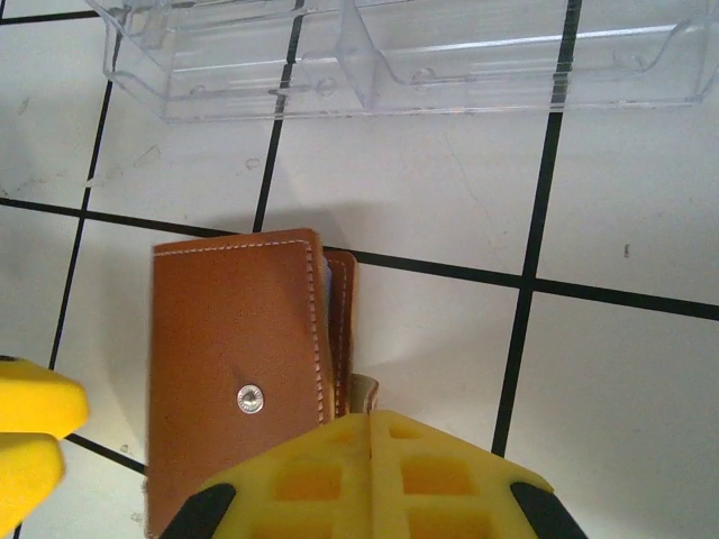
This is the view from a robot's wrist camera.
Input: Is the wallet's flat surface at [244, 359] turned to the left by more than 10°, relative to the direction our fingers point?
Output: Yes.
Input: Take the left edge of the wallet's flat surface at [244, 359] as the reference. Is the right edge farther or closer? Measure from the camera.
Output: Closer.
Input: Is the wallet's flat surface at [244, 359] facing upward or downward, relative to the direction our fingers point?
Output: Upward.
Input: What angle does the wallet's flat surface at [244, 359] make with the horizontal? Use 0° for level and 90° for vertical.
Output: 3°.
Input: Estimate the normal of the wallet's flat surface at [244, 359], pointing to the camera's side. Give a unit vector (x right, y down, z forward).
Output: (-0.38, -0.04, -0.93)
